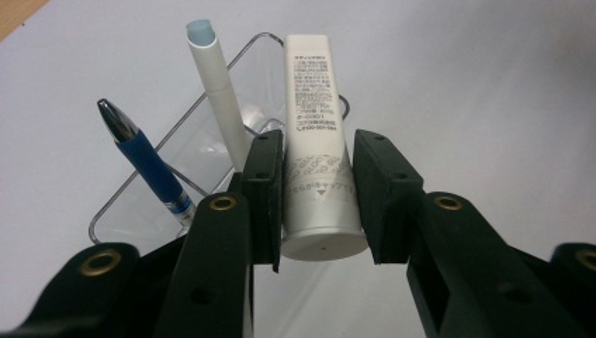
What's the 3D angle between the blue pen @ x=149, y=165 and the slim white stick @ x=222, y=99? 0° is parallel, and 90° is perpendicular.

4 degrees.

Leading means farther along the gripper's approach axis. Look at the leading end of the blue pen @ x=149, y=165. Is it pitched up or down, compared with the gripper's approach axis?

Down.

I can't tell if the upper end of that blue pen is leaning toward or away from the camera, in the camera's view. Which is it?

Toward.

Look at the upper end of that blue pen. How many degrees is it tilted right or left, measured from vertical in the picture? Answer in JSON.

{"direction": "left", "degrees": 37}

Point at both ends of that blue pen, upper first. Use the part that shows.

x=101, y=99 and x=193, y=223

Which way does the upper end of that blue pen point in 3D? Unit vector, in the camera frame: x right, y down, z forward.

[-0.16, -0.67, -0.72]

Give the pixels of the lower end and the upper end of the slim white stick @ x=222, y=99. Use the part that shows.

x=245, y=169 and x=196, y=20

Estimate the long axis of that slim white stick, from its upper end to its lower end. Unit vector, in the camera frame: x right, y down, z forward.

[0.10, 0.68, 0.73]

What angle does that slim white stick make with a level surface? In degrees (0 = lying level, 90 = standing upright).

61 degrees.

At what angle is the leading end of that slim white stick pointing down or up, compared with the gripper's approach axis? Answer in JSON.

{"direction": "down", "degrees": 61}

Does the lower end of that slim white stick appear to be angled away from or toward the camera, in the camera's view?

Away.

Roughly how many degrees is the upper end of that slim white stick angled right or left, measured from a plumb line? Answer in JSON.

{"direction": "right", "degrees": 7}

